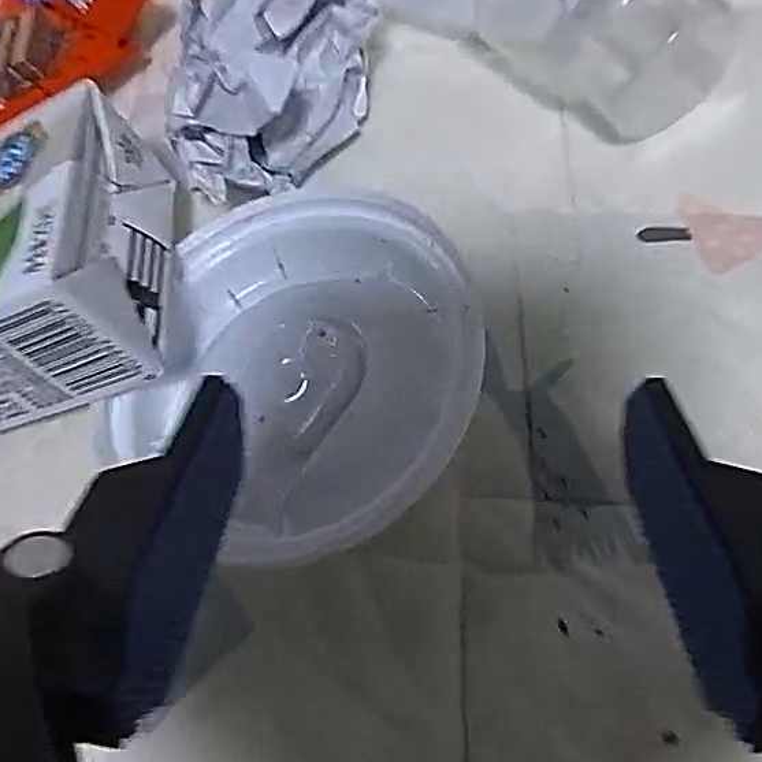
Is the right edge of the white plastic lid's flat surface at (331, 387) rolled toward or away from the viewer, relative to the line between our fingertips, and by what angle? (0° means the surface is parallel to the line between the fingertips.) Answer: 13° toward the viewer.
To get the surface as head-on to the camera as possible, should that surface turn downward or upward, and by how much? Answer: Turn it 26° downward.
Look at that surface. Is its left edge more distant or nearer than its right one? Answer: More distant.
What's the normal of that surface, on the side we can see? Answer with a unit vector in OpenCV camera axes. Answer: [-0.26, -0.42, -0.87]
